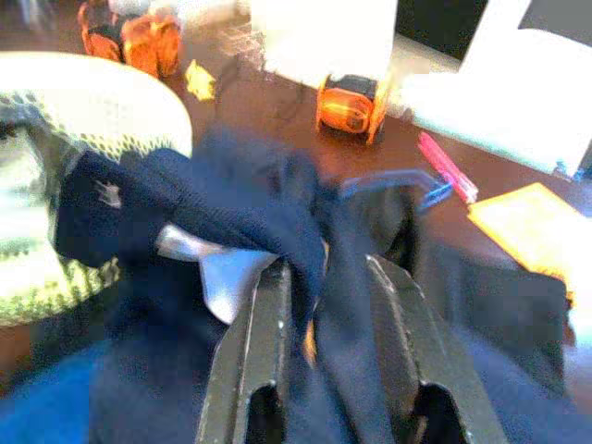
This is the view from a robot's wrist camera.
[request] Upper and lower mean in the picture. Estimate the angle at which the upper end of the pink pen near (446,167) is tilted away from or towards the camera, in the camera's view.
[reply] Away by 38 deg.
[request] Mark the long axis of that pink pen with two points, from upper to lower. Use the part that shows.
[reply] (417,135) and (475,201)
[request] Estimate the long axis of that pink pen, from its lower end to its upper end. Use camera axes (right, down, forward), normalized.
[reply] x=-0.26, y=-0.70, z=0.67
